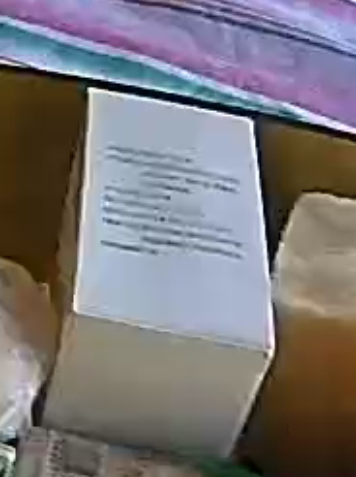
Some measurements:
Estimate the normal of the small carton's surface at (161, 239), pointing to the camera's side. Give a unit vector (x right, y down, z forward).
[0.22, -0.75, -0.62]
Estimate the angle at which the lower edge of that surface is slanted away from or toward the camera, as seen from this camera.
toward the camera by 51°
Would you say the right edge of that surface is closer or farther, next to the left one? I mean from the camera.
farther
